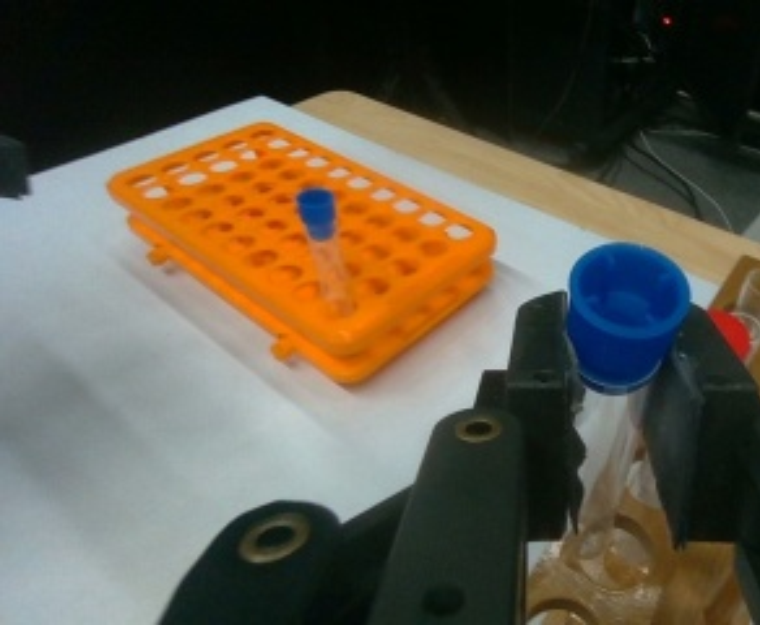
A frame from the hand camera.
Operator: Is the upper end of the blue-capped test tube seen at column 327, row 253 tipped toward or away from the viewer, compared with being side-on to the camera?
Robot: toward
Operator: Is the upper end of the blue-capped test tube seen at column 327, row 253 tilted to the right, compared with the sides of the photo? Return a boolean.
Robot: false
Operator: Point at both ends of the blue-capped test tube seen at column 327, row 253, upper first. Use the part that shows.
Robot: column 312, row 188 and column 341, row 315
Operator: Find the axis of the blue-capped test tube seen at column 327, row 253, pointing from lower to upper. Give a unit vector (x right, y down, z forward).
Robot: x=-0.12, y=-0.72, z=-0.69
